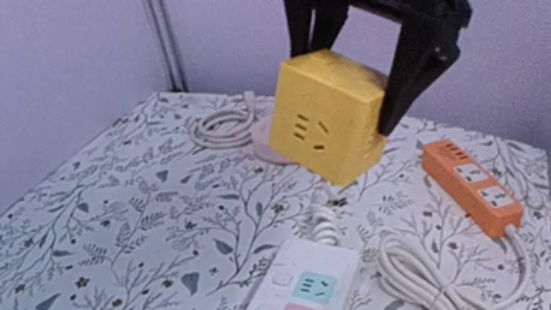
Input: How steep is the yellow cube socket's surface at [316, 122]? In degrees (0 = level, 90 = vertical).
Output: 81 degrees
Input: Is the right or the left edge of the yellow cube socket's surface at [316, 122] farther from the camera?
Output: left
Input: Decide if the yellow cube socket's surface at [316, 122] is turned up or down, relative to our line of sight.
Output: down
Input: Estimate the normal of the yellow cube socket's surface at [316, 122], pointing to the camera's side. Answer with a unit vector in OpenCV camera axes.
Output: x=-0.58, y=0.31, z=-0.75
